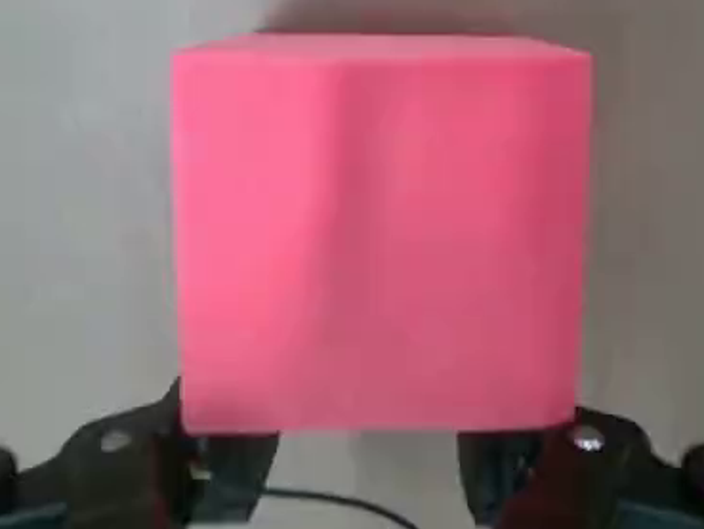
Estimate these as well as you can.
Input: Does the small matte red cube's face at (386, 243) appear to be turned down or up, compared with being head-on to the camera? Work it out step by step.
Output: Normal (right, down, forward): x=-0.07, y=0.31, z=-0.95
Result: down
